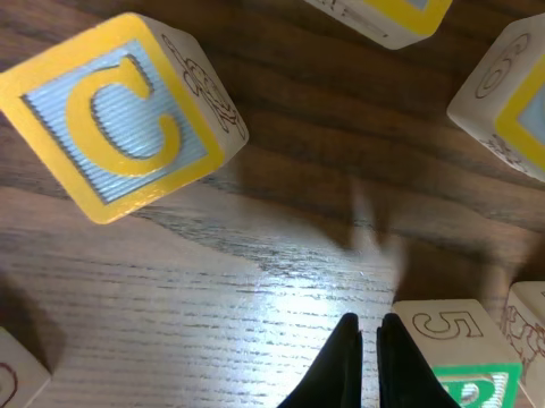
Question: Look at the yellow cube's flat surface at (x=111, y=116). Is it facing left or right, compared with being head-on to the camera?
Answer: left

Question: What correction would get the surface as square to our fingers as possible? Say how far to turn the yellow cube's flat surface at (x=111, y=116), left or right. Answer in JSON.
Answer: {"turn": "left", "degrees": 9}

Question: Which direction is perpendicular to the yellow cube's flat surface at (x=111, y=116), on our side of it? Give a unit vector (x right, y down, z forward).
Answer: (-0.09, 0.31, -0.95)

